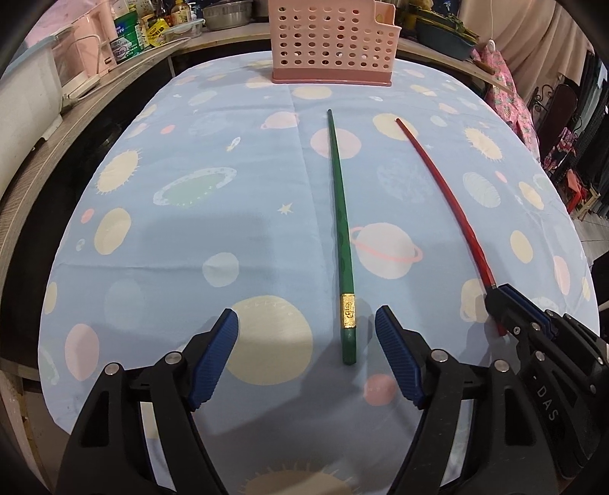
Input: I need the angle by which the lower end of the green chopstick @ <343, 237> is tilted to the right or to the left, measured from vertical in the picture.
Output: 4 deg to the right.
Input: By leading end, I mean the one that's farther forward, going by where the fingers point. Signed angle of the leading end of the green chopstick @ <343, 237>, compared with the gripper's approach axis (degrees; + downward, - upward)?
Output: -46
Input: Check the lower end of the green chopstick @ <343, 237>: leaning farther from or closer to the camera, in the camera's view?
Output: Closer to the camera.
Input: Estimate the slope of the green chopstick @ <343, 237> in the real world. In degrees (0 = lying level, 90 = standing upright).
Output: 0 deg.
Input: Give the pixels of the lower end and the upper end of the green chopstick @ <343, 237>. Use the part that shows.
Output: <349, 365> and <329, 109>
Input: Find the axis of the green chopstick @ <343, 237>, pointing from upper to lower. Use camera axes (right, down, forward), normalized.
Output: [-0.02, 0.88, -0.48]
